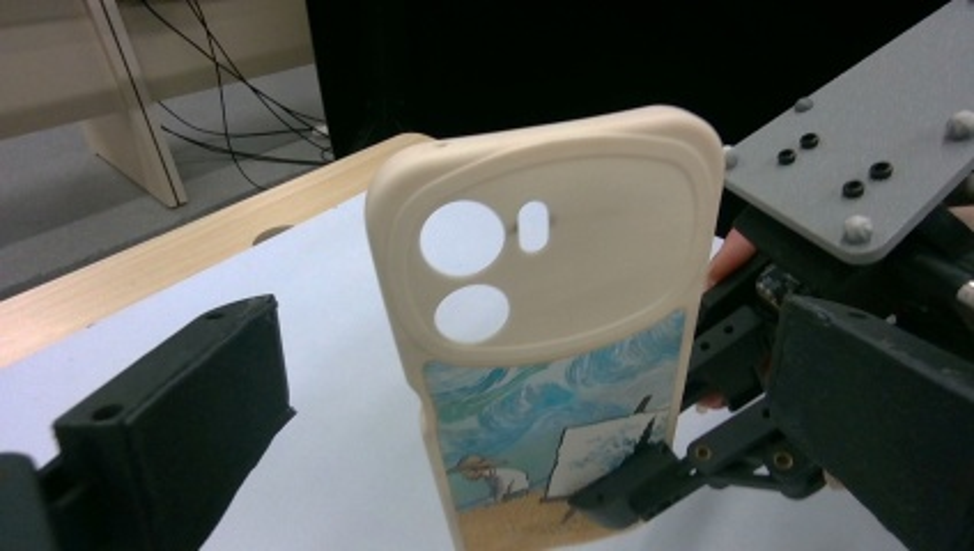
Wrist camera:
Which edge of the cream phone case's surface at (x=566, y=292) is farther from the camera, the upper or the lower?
Lower.

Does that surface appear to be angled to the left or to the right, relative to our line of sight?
Right.

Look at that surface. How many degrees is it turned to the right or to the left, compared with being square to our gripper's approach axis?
Right by 10 degrees.

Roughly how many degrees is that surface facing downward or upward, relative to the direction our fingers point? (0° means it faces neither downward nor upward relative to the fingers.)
Down by 15 degrees.

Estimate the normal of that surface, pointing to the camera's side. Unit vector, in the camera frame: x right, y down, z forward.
[0.17, 0.53, -0.83]

